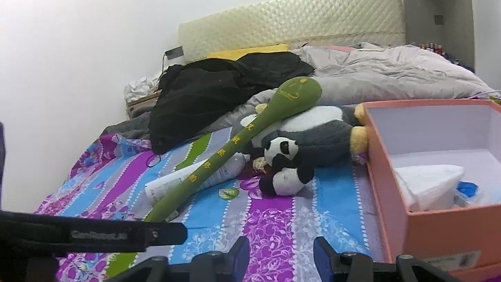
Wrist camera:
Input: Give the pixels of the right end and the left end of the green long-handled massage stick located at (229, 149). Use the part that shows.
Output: (314, 78) and (149, 225)
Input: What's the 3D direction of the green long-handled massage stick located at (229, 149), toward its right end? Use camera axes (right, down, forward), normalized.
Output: (0.74, -0.64, 0.18)
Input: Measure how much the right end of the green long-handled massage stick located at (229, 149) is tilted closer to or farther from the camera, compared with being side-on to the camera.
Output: farther from the camera by 7°
